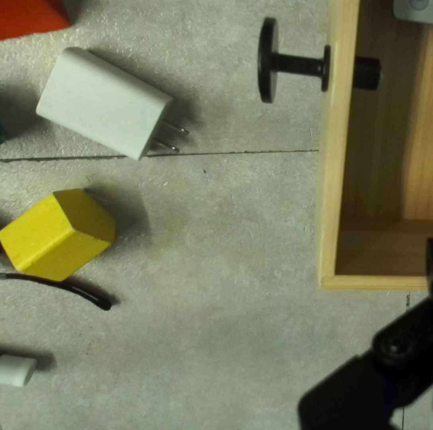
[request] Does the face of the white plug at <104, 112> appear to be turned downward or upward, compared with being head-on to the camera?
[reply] down
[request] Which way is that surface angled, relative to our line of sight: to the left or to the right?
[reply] left
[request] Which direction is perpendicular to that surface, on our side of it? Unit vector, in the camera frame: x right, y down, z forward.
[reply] x=-0.12, y=0.36, z=-0.92
